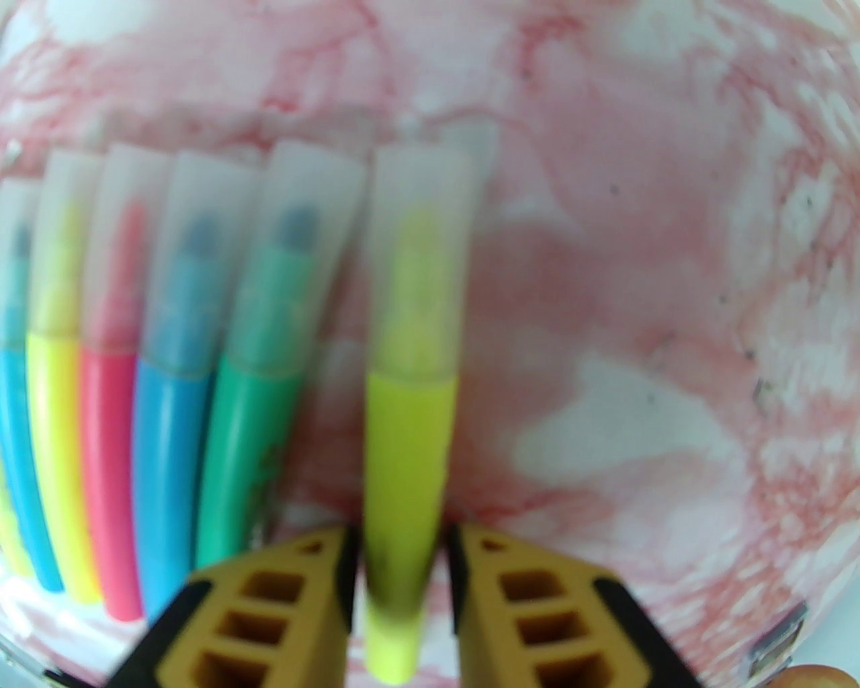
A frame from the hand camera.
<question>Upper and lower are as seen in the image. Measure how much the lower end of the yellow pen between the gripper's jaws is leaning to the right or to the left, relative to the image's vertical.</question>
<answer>5 degrees to the left</answer>
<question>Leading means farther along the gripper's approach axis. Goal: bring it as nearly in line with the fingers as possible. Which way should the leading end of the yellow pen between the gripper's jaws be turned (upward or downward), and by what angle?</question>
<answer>Turn it 72 degrees downward</answer>
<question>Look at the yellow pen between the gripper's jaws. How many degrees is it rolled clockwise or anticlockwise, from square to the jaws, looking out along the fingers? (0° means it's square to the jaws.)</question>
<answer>5 degrees clockwise</answer>
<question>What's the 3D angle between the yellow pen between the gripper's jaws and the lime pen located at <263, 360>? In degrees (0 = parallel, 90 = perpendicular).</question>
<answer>14 degrees</answer>
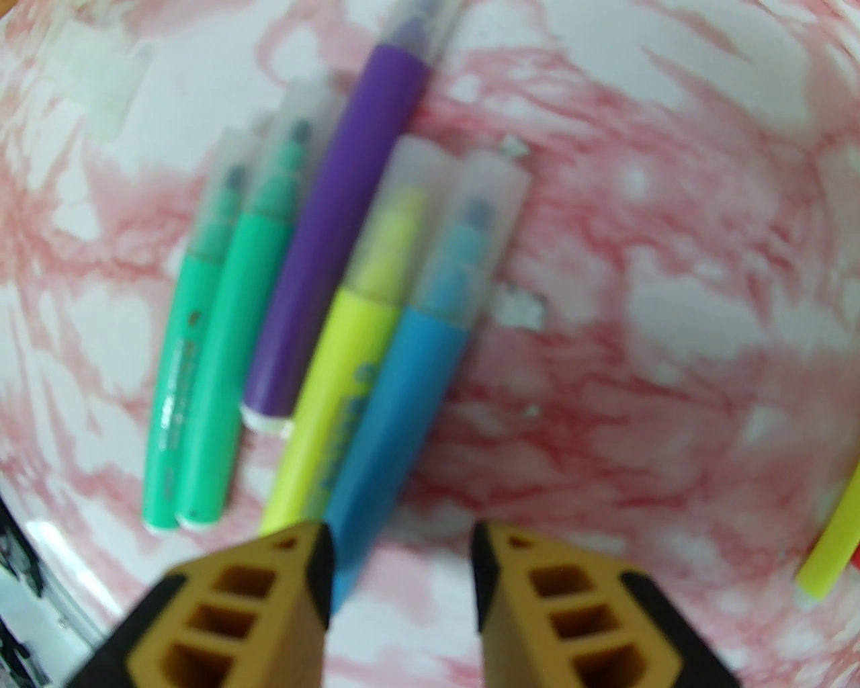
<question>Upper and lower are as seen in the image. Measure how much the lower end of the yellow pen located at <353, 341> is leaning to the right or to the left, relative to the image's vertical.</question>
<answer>20 degrees to the left</answer>
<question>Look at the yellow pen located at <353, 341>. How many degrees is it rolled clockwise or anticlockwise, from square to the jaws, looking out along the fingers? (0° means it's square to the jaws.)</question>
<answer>23 degrees clockwise</answer>
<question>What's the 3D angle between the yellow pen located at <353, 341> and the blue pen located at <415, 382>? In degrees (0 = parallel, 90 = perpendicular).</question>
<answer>1 degree</answer>
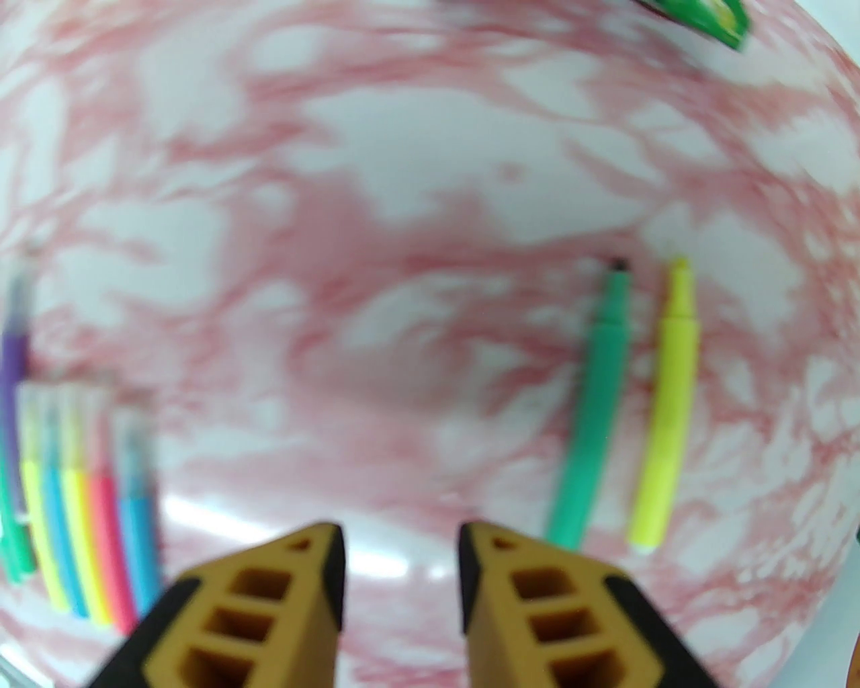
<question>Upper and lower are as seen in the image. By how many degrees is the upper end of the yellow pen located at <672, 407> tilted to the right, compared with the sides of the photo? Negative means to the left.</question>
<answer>8</answer>
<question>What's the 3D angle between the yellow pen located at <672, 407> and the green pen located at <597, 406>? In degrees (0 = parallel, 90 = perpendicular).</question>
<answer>4 degrees</answer>
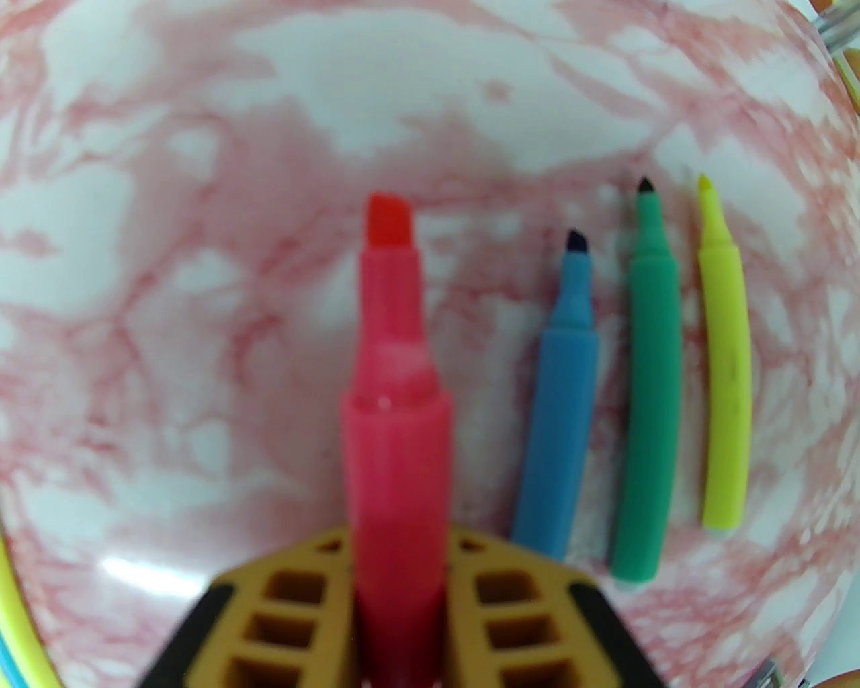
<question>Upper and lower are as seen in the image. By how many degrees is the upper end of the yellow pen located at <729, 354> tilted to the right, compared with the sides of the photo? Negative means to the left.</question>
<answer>-3</answer>
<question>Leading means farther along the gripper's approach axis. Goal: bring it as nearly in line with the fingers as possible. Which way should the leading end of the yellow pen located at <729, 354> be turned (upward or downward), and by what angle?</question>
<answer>Turn it 58 degrees downward</answer>
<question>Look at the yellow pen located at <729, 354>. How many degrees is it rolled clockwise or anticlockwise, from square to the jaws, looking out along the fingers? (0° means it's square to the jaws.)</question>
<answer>3 degrees anticlockwise</answer>
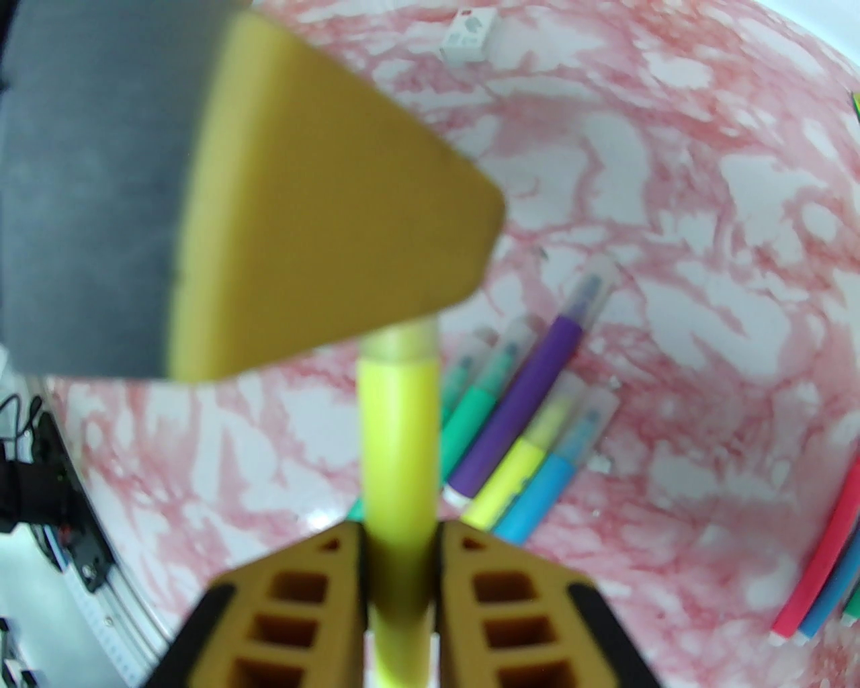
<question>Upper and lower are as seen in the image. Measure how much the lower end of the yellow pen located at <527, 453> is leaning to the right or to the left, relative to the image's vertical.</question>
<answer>33 degrees to the left</answer>
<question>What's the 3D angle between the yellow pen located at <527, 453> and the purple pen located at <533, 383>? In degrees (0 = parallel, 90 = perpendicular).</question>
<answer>2 degrees</answer>
